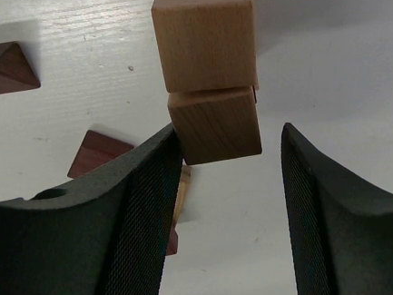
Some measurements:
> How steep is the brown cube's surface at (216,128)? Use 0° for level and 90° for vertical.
2 degrees
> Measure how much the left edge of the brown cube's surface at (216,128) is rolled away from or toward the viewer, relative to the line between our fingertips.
Toward by 3 degrees
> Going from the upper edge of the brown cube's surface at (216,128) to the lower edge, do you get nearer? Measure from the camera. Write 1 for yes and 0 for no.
0
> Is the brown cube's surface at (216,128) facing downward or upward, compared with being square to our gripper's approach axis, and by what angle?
Up by 17 degrees
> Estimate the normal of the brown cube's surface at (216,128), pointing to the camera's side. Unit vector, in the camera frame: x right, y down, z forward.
x=-0.06, y=0.69, z=-0.72
